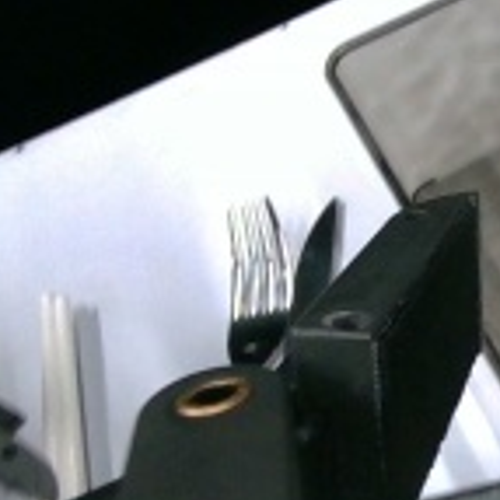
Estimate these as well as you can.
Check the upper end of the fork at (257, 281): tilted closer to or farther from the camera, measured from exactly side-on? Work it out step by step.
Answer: Ends: upper (257, 201); lower (258, 362)
Axis, lower to upper (right, down, forward): (-0.01, -0.83, 0.56)
Result: Farther.
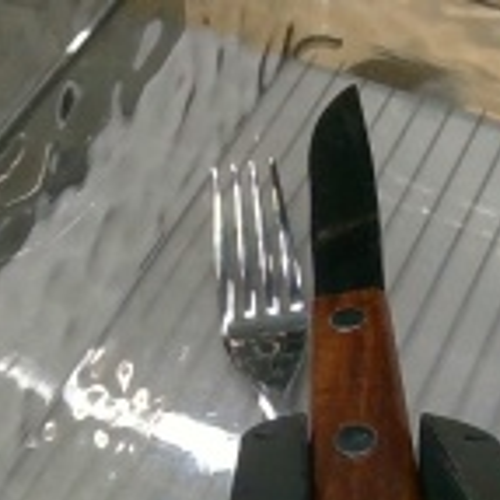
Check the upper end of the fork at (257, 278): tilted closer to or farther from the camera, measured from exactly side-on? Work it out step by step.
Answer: Ends: upper (240, 163); lower (273, 387)
Axis, lower to upper (right, down, forward): (-0.11, -0.78, 0.62)
Result: Farther.
